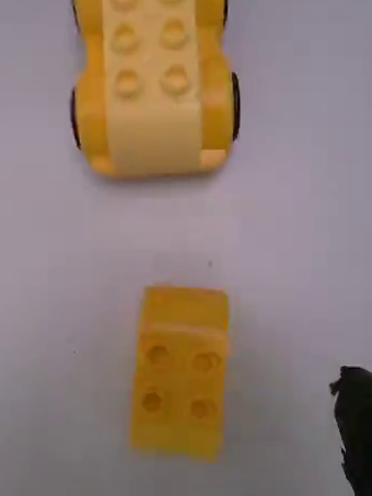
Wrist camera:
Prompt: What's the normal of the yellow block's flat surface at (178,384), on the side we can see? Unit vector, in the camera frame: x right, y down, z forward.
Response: (0.04, 0.01, -1.00)

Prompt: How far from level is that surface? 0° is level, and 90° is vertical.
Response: 5 deg

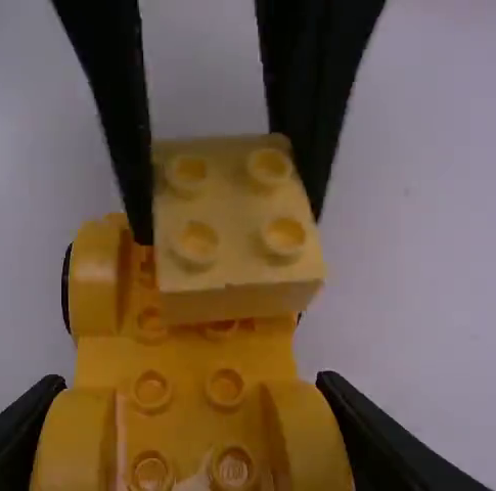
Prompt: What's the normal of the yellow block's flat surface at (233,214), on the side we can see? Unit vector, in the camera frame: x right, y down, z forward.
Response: (0.13, -0.43, -0.89)

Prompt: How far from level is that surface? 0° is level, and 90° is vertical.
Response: 13 deg

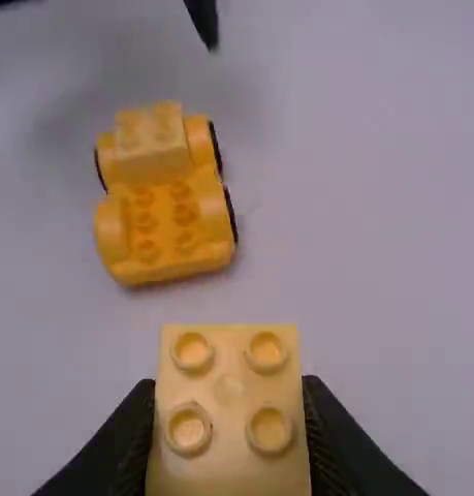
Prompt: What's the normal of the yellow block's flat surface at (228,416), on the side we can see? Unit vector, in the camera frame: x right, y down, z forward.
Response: (0.04, -0.56, -0.83)

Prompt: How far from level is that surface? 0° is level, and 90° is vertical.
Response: 8 deg

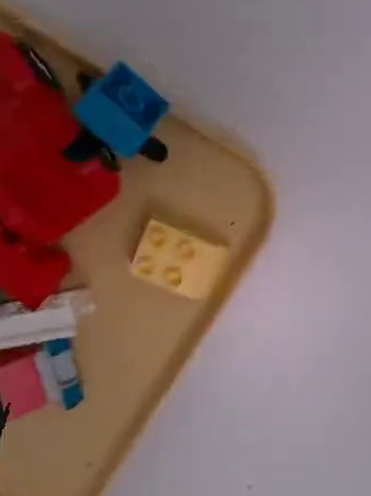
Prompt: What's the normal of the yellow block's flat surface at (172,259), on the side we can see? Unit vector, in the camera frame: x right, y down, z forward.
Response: (0.00, 0.27, -0.96)

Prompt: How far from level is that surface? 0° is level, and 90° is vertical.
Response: 1 deg

